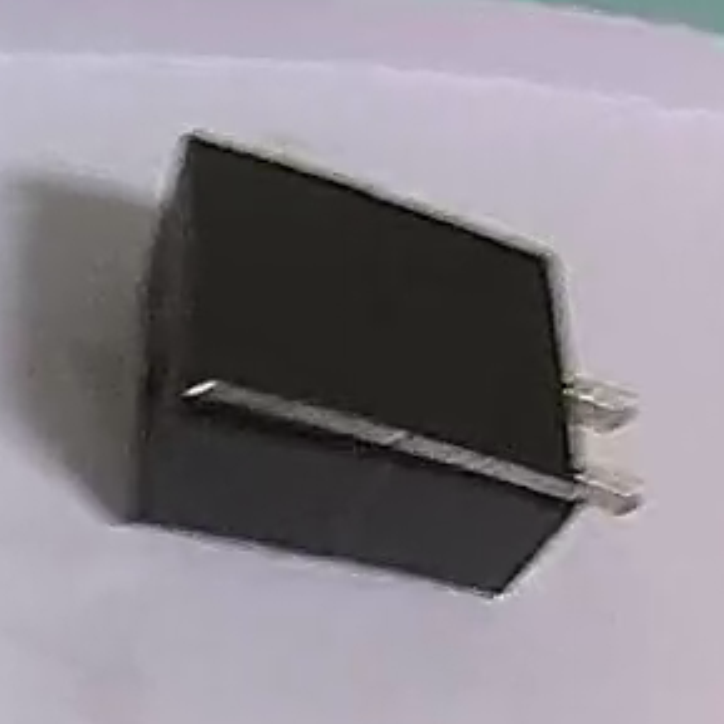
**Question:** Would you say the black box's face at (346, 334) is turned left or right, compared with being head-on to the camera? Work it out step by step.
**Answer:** Normal (right, down, forward): [0.39, -0.55, -0.74]
Result: right

